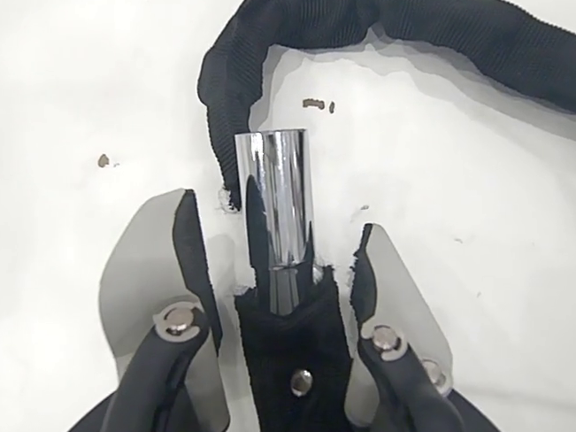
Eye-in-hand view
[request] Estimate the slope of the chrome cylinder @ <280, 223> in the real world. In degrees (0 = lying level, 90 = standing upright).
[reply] 19°.
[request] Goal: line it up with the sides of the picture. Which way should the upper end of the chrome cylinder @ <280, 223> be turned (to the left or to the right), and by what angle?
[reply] Turn it right by 4°.
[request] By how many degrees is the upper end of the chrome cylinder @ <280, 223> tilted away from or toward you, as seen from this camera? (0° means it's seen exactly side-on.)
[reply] Toward by 2°.
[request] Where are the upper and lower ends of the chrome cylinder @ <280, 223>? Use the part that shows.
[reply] <273, 130> and <286, 314>
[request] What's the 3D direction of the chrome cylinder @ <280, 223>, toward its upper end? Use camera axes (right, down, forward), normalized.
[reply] [-0.07, -1.00, -0.02]
